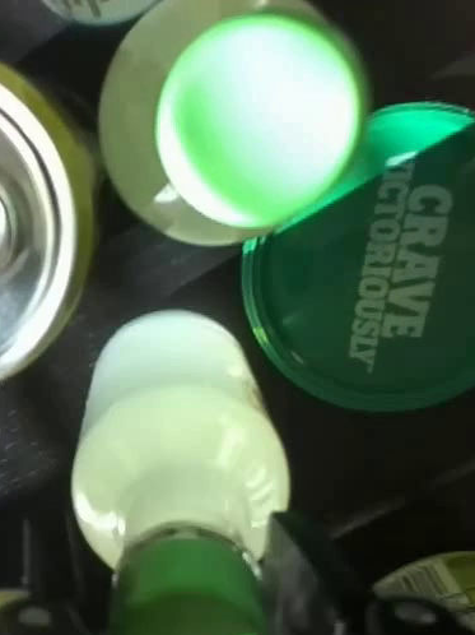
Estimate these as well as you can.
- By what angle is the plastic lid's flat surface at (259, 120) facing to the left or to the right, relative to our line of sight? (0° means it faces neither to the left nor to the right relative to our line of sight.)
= 3° right
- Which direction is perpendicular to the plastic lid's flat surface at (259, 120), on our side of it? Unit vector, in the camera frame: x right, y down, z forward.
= [0.04, 0.23, -0.97]
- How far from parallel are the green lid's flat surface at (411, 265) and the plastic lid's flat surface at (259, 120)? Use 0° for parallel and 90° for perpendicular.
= 3°
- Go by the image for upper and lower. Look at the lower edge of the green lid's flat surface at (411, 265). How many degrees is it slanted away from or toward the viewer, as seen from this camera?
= 8° away
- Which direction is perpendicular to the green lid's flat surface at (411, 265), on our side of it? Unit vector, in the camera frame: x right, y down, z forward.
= [0.06, 0.18, -0.98]
